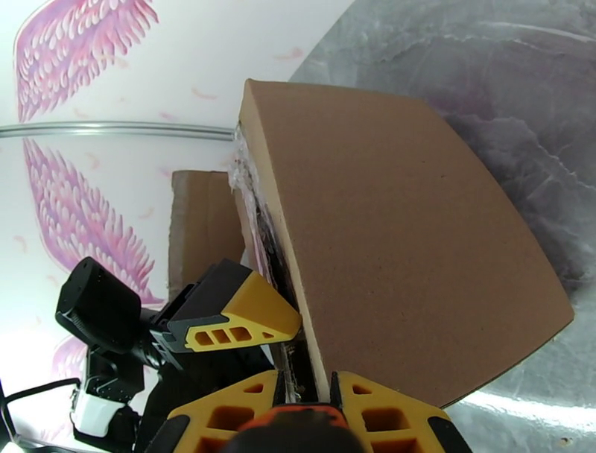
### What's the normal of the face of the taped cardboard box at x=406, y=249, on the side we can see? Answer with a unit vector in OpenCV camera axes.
[0.10, -0.57, -0.81]

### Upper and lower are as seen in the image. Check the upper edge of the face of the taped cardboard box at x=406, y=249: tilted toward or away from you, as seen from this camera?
Away

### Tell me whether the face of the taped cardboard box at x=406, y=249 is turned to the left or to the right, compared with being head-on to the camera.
Right

